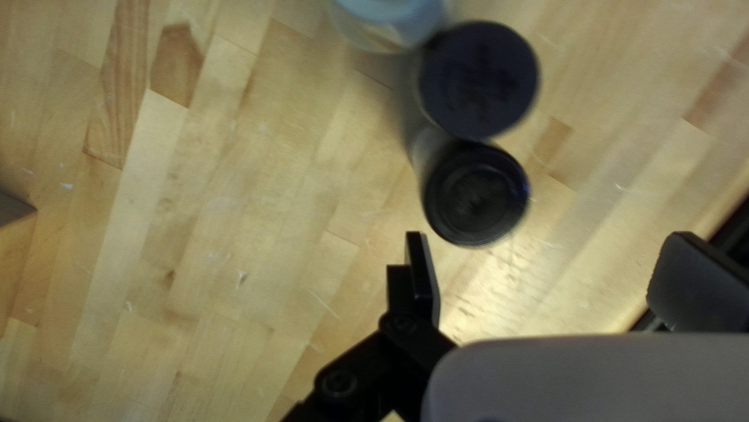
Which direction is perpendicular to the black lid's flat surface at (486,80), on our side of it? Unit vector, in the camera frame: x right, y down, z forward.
(0.01, 0.36, -0.93)
